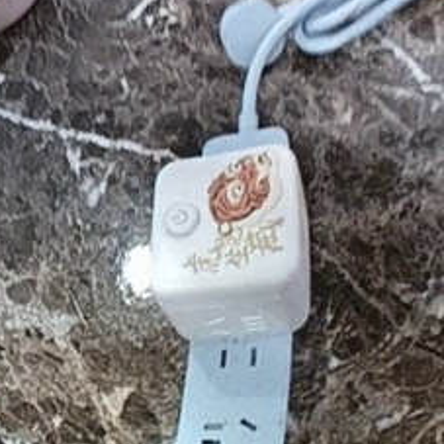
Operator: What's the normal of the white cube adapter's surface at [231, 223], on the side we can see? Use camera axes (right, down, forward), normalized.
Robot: [-0.20, -0.44, -0.87]
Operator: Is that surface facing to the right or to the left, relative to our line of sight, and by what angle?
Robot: 12 degrees left
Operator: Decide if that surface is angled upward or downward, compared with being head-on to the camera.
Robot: up
